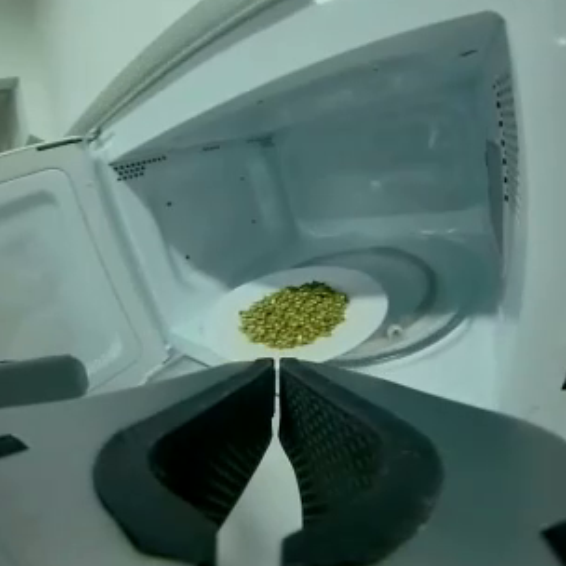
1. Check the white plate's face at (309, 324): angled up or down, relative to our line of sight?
up
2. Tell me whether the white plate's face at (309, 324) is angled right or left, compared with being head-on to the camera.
left
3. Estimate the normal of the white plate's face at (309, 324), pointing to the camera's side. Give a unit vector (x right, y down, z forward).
(-0.26, -0.81, -0.52)
